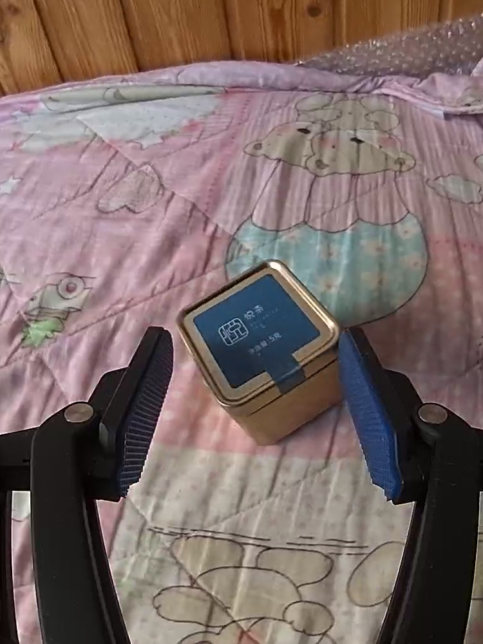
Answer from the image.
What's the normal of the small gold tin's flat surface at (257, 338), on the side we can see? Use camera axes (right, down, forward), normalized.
x=-0.19, y=-0.44, z=-0.88
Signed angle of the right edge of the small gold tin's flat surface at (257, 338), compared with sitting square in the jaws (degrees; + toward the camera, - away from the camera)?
10
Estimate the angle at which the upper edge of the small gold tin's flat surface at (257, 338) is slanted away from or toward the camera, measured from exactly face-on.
24 degrees away
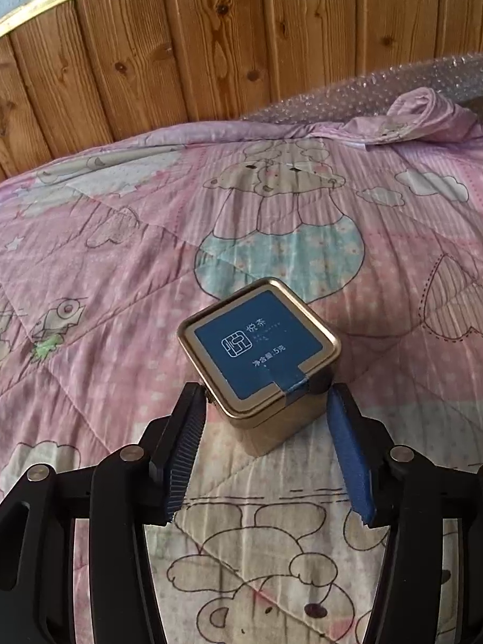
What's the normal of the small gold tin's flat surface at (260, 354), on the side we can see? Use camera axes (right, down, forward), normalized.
x=-0.11, y=-0.52, z=-0.85
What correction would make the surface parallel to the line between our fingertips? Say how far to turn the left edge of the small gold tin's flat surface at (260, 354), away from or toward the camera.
Turn it 3 degrees toward the camera
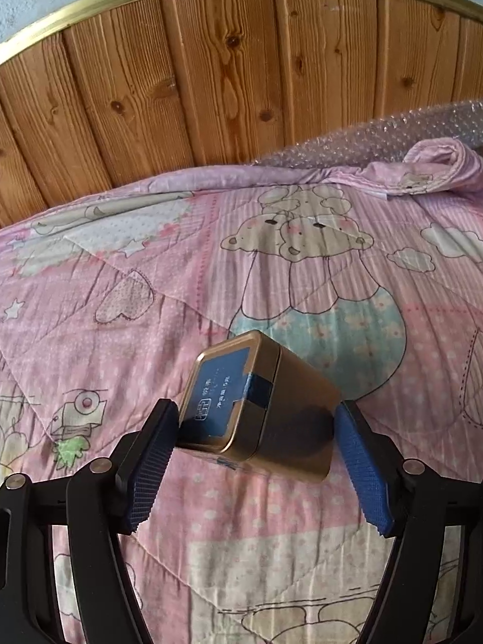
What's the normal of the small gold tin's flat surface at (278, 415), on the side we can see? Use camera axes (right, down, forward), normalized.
x=0.57, y=-0.27, z=-0.77
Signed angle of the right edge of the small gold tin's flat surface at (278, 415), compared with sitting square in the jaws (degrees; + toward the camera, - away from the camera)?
-37
